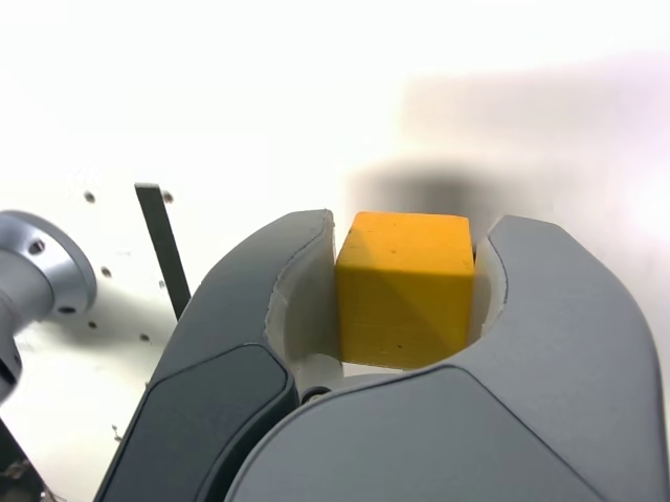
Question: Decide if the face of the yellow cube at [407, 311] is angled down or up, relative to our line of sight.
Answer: down

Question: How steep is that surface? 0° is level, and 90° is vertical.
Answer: 6°

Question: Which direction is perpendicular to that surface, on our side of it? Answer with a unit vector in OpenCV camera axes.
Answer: [-0.25, 0.42, -0.87]

